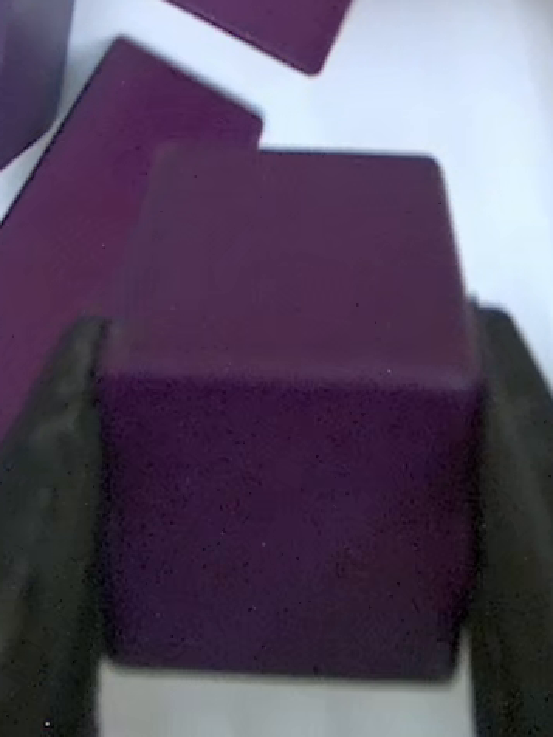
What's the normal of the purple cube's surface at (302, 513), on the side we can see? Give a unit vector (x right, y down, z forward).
[-0.01, 0.63, -0.77]
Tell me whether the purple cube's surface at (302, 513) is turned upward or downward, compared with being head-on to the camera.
down
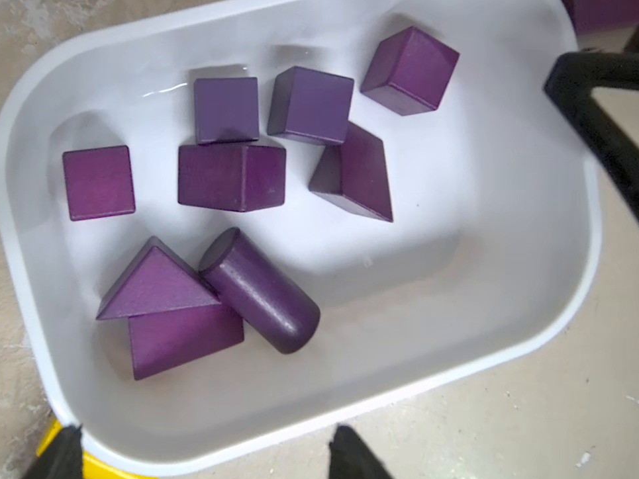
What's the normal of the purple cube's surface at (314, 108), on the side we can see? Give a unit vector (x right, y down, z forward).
[0.37, 0.17, -0.91]
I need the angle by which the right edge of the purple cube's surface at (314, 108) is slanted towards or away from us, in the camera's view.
21° away
